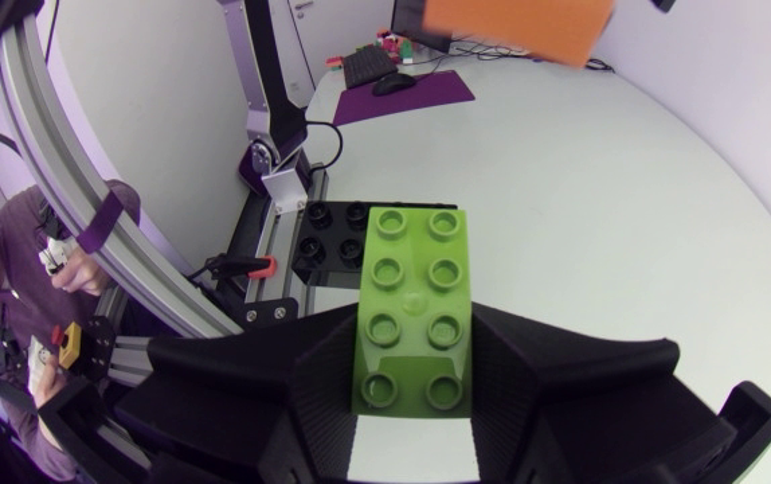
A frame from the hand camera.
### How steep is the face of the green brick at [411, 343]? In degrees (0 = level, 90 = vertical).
18°.

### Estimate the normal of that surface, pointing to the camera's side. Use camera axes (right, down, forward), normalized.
(-0.15, -0.38, -0.91)

